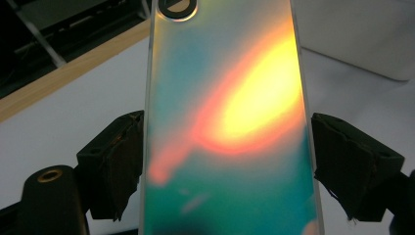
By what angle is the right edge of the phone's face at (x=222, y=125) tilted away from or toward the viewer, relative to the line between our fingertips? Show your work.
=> Normal (right, down, forward): (-0.04, -0.18, -0.98)
Line between the fingertips: (1.00, 0.00, 0.00)
Result: toward by 2 deg
